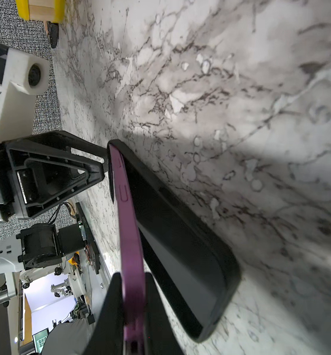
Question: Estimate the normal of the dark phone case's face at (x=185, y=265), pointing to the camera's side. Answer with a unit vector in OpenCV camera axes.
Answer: (-0.79, 0.20, -0.58)

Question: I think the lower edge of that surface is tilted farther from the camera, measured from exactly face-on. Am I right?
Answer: yes

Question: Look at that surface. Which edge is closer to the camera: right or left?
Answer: right

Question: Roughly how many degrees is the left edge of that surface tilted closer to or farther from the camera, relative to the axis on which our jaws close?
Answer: 61 degrees farther

